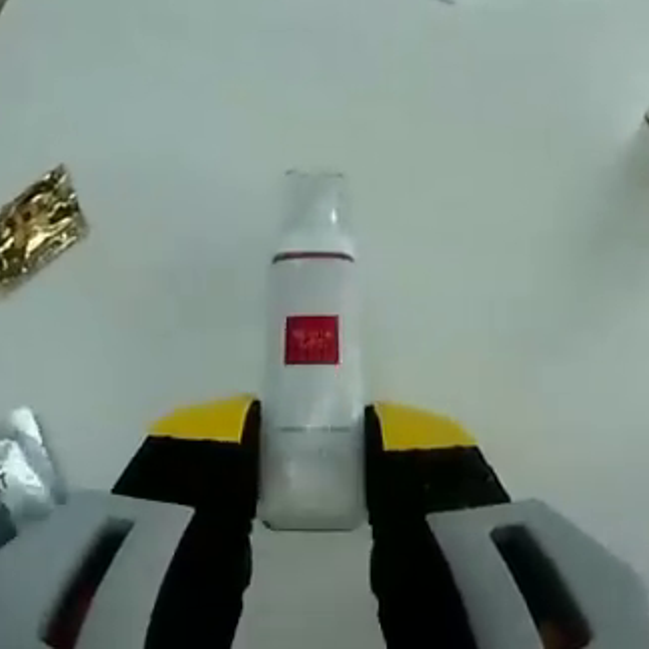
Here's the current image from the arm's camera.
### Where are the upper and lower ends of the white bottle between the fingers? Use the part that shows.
x=310, y=173 and x=318, y=530

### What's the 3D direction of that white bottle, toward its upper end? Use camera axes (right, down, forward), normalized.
x=-0.03, y=-0.89, z=0.45

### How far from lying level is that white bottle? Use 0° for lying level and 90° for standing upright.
7°

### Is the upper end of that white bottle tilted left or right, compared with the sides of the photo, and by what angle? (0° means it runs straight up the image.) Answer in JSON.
{"direction": "left", "degrees": 1}

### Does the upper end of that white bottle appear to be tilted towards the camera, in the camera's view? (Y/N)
N

